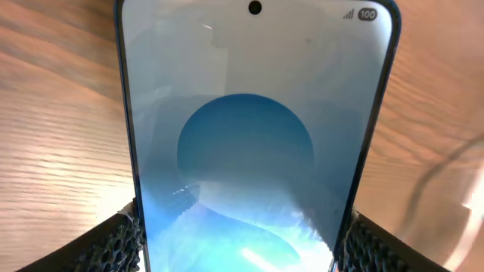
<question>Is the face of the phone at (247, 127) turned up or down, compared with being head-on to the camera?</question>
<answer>down</answer>
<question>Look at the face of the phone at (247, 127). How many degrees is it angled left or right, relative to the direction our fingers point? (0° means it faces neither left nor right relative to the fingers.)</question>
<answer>left by 1 degree</answer>
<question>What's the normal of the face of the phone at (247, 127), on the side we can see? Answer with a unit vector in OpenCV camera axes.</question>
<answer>[-0.03, 0.34, -0.94]</answer>
